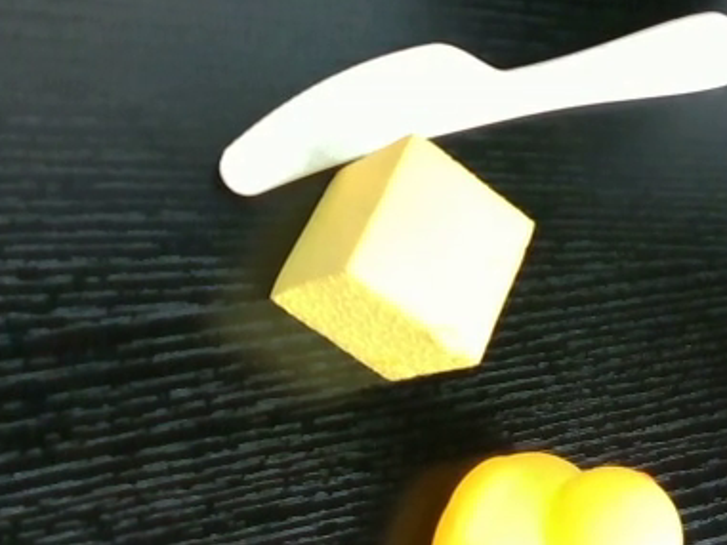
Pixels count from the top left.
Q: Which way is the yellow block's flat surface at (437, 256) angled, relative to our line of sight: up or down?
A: up
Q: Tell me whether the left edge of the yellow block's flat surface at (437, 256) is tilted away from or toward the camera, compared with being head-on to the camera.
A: toward
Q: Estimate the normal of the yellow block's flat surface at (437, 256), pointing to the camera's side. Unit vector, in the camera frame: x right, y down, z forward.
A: x=0.49, y=-0.20, z=-0.85
